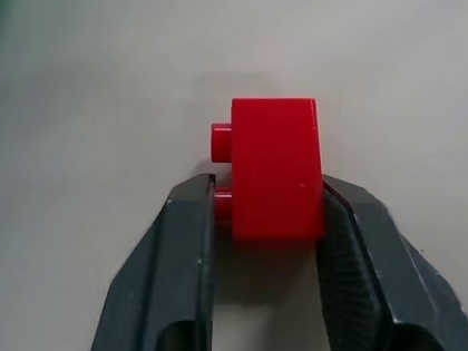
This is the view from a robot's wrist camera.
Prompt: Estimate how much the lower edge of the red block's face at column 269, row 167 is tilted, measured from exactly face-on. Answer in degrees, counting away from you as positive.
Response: -16

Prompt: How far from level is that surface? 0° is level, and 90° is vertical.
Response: 5°

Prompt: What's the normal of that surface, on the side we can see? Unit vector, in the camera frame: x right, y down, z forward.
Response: [-0.05, -0.27, -0.96]

